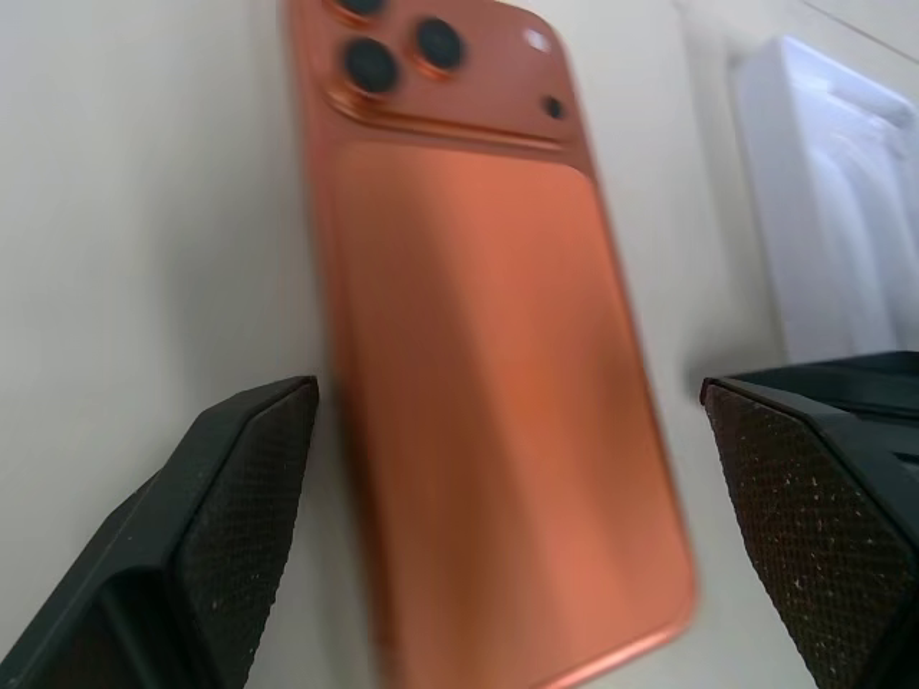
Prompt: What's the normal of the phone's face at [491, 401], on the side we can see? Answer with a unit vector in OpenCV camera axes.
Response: [0.49, -0.25, -0.83]

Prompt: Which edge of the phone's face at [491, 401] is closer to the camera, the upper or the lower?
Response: lower

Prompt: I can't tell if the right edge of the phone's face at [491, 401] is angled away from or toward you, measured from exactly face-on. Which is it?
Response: away

